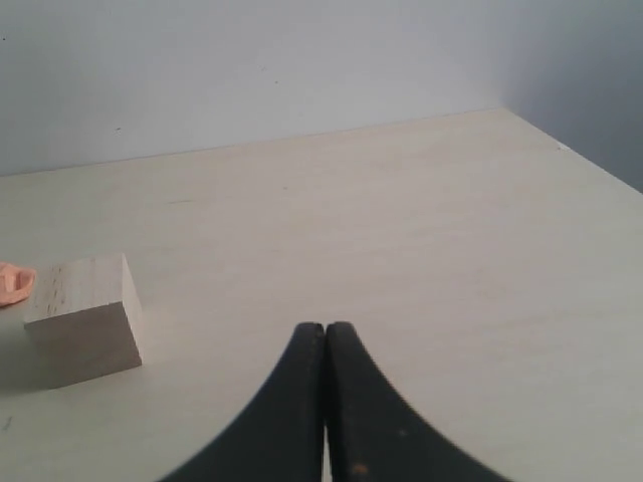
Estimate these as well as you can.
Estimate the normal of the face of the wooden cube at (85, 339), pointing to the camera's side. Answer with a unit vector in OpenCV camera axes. [0.29, 0.54, -0.79]
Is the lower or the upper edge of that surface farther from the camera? lower
